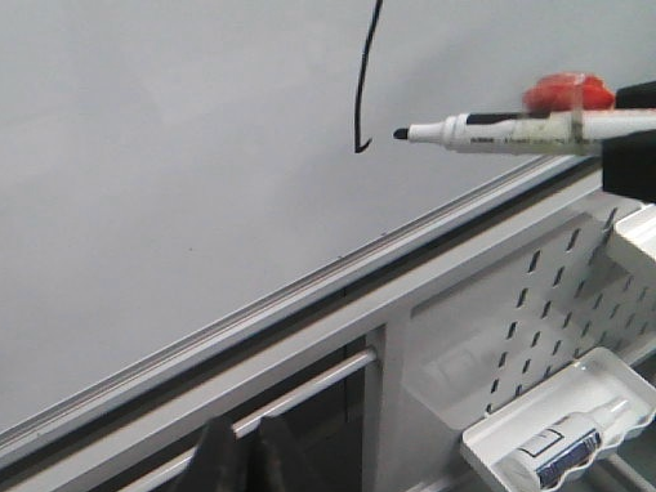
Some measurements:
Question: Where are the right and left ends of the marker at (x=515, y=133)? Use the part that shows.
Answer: (x=655, y=132) and (x=393, y=134)

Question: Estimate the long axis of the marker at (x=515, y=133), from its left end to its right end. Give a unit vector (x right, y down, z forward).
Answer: x=0.81, y=0.11, z=-0.57

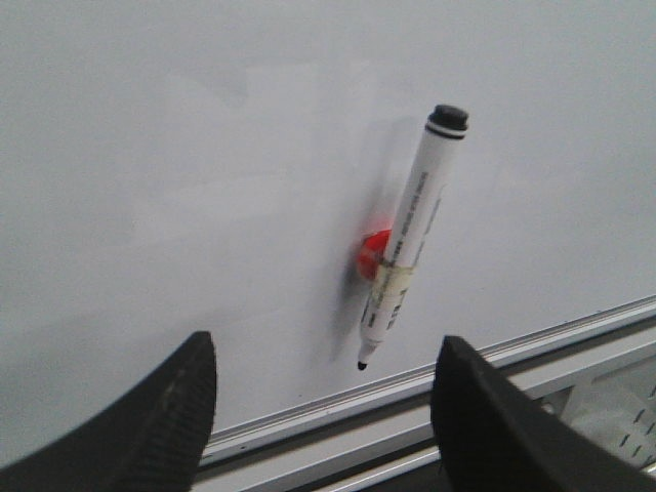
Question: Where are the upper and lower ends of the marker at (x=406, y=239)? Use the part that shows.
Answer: (x=453, y=107) and (x=360, y=369)

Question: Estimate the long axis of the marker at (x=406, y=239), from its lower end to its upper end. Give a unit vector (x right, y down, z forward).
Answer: x=0.22, y=-0.83, z=-0.51

